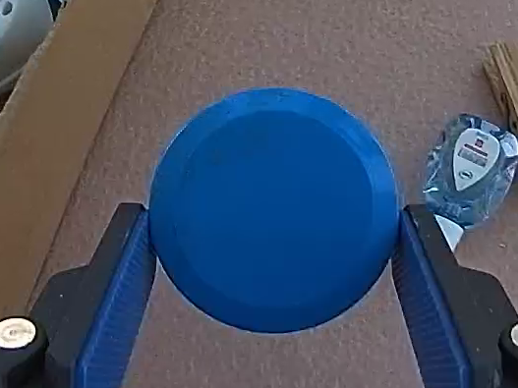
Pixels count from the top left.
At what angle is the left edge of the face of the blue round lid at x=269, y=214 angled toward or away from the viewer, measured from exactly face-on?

1 degree away.

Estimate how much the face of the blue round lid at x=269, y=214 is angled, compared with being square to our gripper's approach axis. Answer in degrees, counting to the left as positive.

1

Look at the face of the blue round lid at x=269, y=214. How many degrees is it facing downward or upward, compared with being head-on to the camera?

5 degrees down.

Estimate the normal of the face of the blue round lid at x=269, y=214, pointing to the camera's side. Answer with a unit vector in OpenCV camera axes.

[-0.03, 0.05, -1.00]

